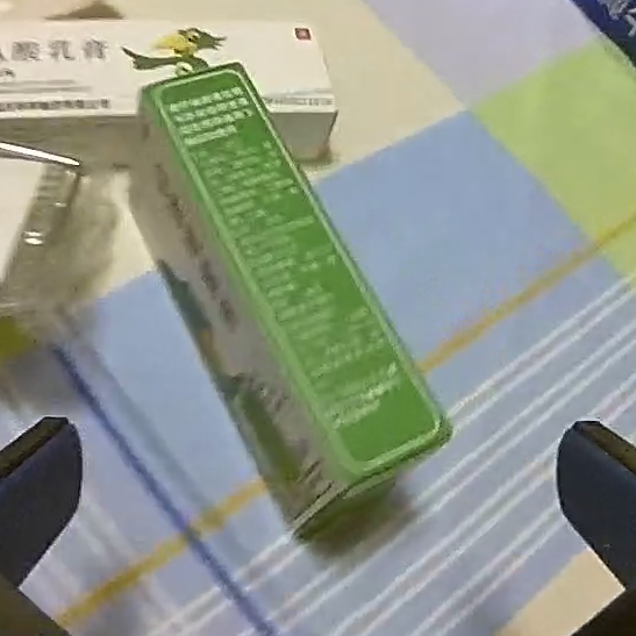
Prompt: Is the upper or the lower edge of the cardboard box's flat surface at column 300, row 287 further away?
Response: Upper

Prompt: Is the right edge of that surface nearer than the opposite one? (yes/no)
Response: No

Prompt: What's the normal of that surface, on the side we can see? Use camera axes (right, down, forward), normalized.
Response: (0.19, -0.39, -0.90)

